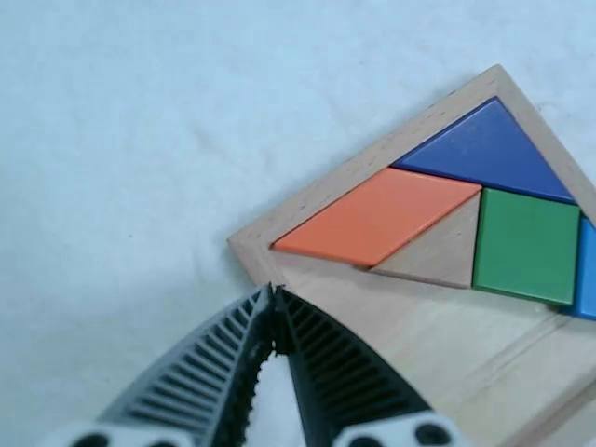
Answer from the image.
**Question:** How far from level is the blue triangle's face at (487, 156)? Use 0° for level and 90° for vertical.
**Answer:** 1°.

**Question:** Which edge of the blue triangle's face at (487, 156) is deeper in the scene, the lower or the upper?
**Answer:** Upper.

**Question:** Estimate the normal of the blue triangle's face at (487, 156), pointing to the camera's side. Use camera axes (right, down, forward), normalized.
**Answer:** (0.06, -0.19, -0.98)

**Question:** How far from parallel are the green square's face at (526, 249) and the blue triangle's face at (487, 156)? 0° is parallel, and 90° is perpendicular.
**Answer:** 1°.

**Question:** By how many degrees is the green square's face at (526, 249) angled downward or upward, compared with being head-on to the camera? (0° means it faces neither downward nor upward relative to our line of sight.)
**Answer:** 9° up.

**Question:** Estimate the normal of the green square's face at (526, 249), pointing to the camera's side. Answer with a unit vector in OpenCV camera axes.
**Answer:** (0.06, -0.18, -0.98)

